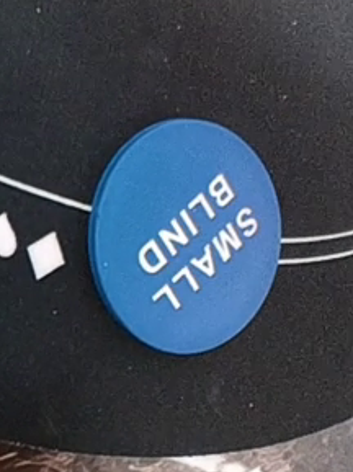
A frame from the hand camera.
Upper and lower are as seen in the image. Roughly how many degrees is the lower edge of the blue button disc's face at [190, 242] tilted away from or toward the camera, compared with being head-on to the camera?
5 deg away from the camera

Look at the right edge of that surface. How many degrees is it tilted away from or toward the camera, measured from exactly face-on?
31 deg away from the camera

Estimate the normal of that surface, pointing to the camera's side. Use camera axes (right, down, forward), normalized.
(0.50, 0.06, -0.86)

